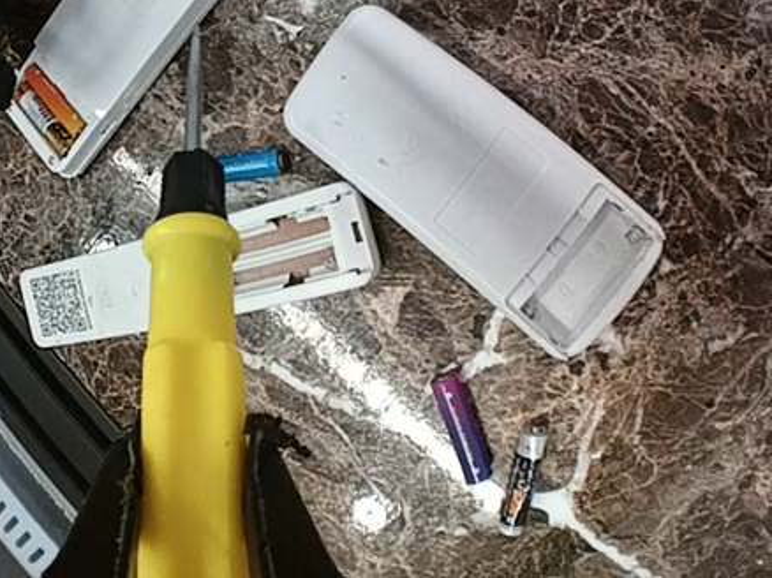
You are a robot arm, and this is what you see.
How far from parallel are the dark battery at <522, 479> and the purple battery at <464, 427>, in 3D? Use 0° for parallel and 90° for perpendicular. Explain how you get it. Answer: Ends: upper <536, 424>; lower <506, 535>
Axis, lower to upper (right, down, forward): x=0.10, y=-0.98, z=-0.19
Other ends: upper <443, 376>; lower <484, 479>
Other axis, lower to upper: x=-0.42, y=-0.91, z=-0.08
Result: 31°
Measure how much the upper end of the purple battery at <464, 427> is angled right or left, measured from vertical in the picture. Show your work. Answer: Ends: upper <443, 376>; lower <484, 479>
Result: 22° left
